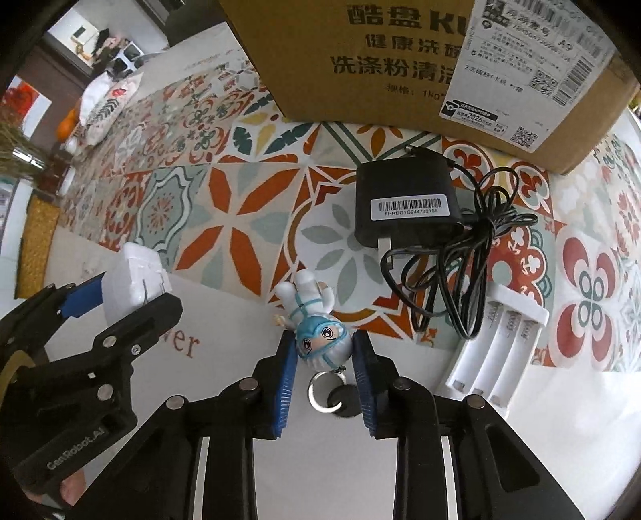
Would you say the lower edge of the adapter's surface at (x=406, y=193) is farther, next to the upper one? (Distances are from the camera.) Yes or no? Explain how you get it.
Normal (right, down, forward): [-0.35, -0.34, -0.87]
Result: No.
